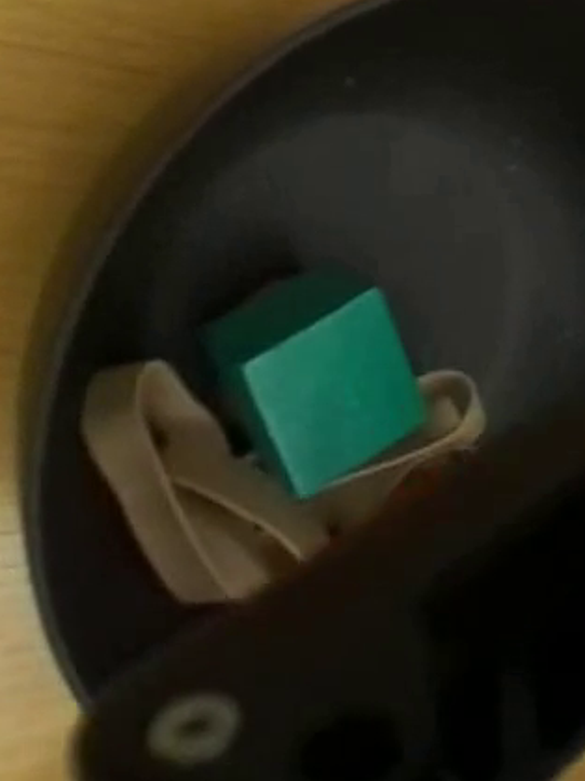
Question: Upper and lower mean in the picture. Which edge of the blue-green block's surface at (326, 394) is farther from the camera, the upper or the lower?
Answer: the lower edge

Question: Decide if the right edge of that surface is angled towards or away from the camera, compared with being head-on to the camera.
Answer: away

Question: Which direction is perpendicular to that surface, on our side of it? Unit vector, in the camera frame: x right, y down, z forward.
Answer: x=0.45, y=0.19, z=-0.87

